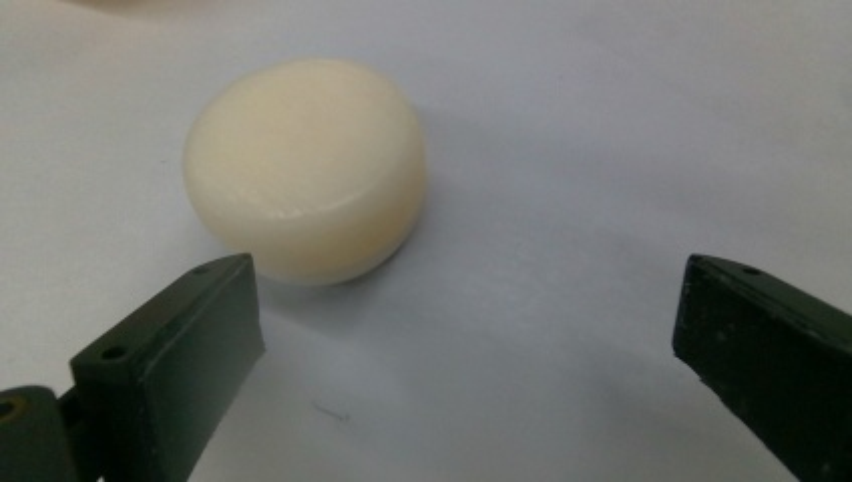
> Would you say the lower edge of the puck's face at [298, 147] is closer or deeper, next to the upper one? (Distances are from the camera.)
Closer.
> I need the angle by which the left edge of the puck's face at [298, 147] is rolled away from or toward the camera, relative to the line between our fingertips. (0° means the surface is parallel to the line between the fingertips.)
1 degree away from the camera.
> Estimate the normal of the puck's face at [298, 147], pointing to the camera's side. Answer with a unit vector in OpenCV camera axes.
[-0.01, -0.45, -0.89]
